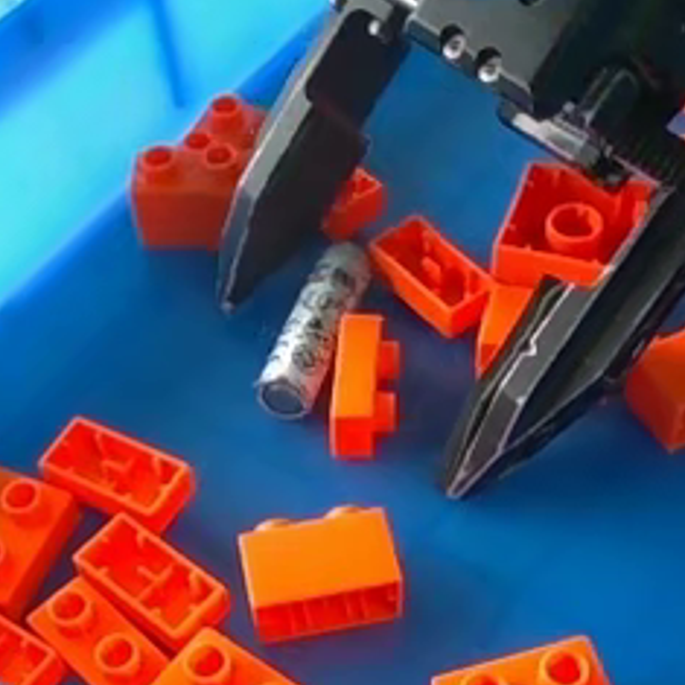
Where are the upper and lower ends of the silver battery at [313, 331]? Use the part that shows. [354, 244] and [274, 414]
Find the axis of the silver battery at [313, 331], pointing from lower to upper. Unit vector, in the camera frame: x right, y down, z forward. (0.33, -0.72, 0.61)
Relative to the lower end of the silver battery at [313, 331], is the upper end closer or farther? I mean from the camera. Farther
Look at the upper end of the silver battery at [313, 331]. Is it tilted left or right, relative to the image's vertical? Right
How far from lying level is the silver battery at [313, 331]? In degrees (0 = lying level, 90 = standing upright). 2 degrees
